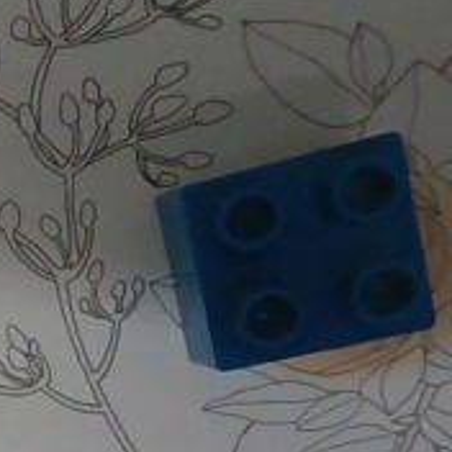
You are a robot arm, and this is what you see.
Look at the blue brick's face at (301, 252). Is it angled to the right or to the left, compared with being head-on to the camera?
To the right.

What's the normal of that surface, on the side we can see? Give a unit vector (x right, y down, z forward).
x=0.21, y=-0.01, z=-0.98

